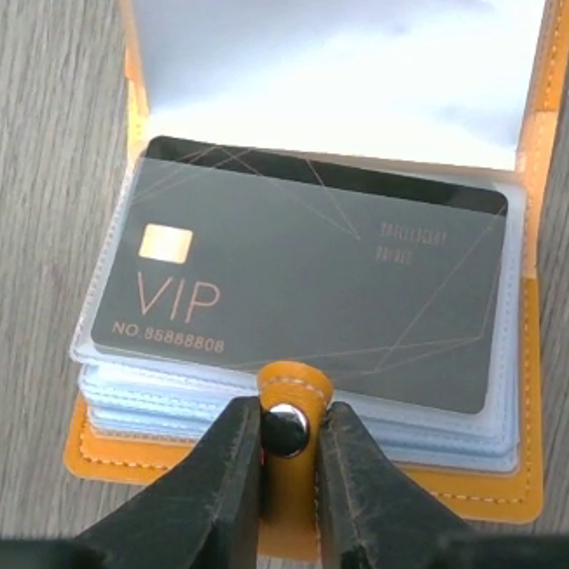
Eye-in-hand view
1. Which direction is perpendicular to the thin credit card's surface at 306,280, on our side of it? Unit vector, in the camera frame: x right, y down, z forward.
(-0.05, -0.31, -0.95)
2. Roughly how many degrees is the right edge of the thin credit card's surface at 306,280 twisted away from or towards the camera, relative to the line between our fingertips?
2 deg towards
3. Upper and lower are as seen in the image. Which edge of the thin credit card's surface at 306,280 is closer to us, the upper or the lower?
lower
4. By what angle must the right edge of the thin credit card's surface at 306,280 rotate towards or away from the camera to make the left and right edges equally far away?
turn it 1 deg away from the camera
